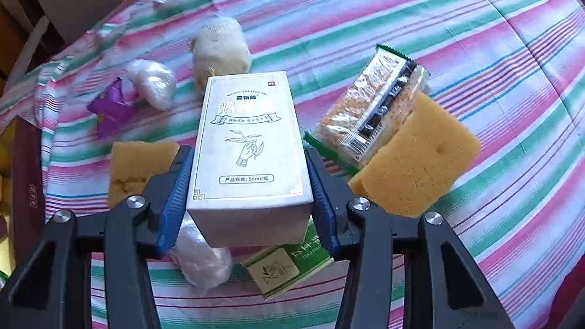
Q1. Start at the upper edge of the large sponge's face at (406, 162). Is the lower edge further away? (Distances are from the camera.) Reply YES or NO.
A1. NO

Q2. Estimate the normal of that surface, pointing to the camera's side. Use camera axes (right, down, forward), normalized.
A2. x=-0.02, y=-0.26, z=-0.96

